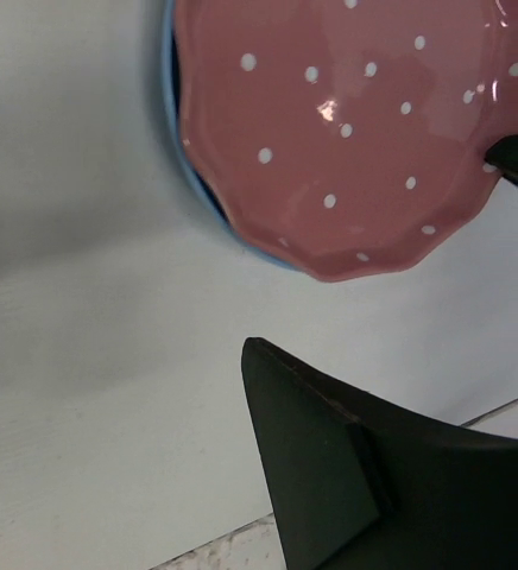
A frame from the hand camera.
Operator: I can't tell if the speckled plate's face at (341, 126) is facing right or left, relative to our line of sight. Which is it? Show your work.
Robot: Normal (right, down, forward): x=0.53, y=0.23, z=-0.82
Result: Right.
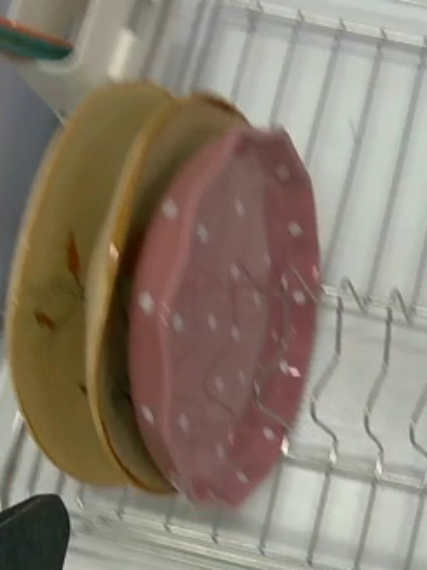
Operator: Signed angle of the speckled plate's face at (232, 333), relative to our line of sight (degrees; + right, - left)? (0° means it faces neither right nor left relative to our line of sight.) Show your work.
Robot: Normal (right, down, forward): x=0.91, y=0.13, z=-0.38
Result: 69
